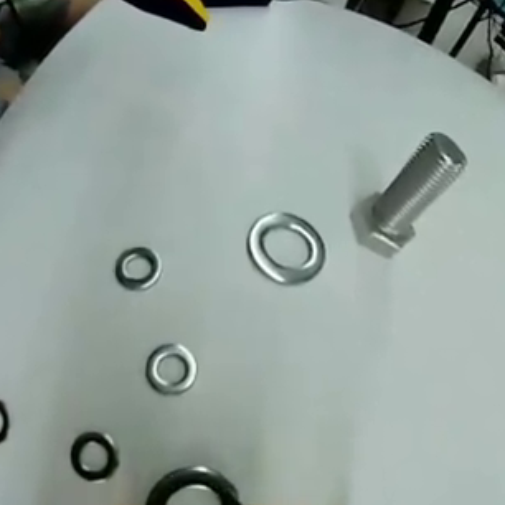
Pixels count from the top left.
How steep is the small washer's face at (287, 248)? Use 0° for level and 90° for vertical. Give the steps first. Normal (right, down, forward): (0.19, -0.48, -0.86)
Up: (0.19, -0.48, -0.86)
Result: 0°
